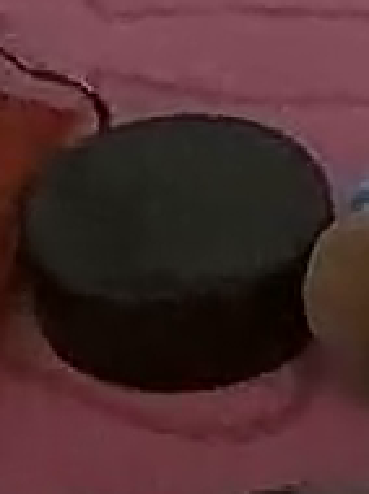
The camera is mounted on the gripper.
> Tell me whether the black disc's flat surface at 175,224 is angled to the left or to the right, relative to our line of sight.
left
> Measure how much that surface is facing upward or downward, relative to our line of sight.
up by 51°
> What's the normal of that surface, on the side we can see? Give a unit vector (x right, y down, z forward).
(-0.14, -0.76, -0.63)
